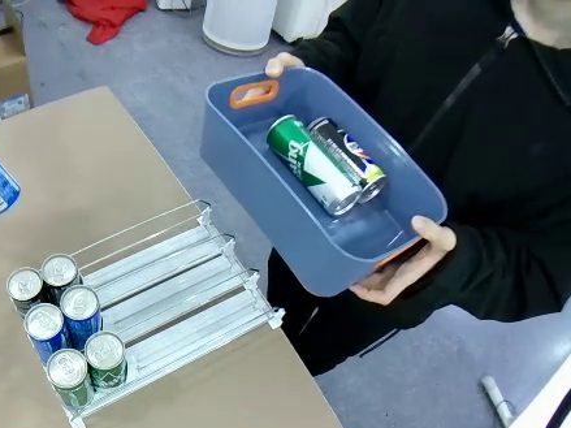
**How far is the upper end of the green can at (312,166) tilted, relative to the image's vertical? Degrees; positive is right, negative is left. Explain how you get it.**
Ends: upper (275,122); lower (347,211)
Result: -39

